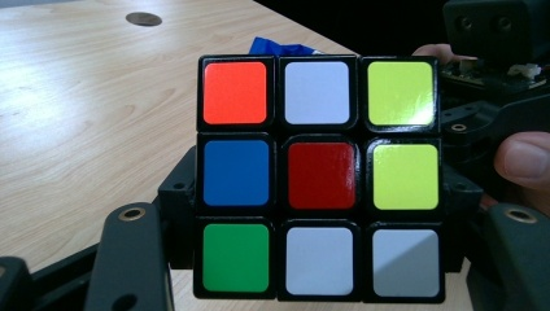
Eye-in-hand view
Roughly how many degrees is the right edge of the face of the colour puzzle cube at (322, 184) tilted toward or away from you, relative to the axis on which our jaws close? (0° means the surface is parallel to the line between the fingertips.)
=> 3° toward
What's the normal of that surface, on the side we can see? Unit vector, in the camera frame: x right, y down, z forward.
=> [-0.06, -0.07, -1.00]
